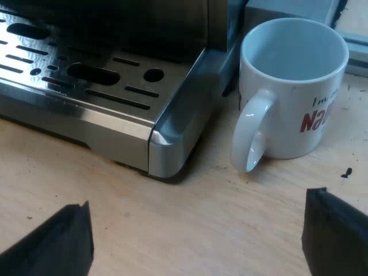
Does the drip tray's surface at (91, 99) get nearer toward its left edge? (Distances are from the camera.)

nope

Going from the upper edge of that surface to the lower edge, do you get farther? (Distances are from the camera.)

nope

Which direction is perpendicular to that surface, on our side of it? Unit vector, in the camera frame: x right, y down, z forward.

x=-0.09, y=-0.63, z=-0.77

